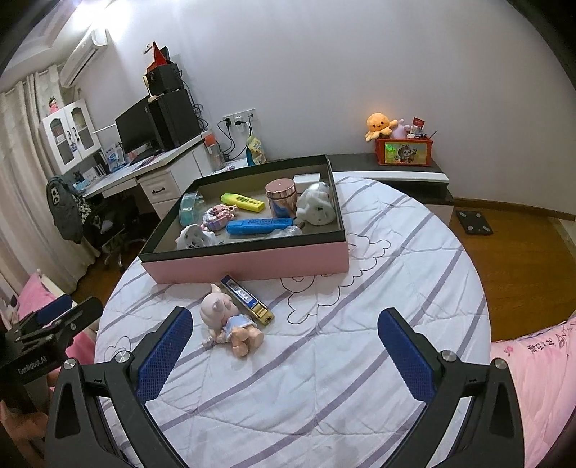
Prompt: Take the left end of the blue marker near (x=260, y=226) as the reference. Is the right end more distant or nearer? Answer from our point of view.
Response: nearer

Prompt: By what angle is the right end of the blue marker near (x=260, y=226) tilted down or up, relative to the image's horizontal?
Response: 6° up

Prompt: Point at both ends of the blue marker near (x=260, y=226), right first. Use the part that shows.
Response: (x=294, y=223) and (x=226, y=229)

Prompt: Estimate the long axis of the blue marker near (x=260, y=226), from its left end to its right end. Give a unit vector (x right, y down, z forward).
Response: (0.99, -0.08, -0.14)

